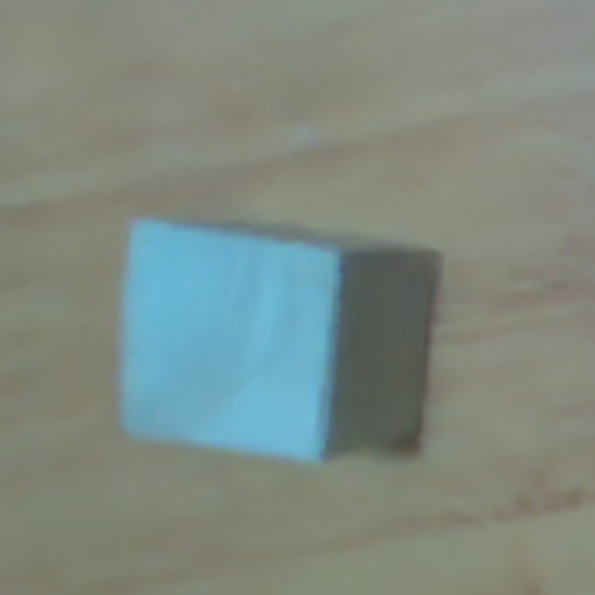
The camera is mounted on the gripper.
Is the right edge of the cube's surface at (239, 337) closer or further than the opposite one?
Closer.
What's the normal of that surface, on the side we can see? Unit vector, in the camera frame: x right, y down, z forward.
x=-0.45, y=0.06, z=-0.89
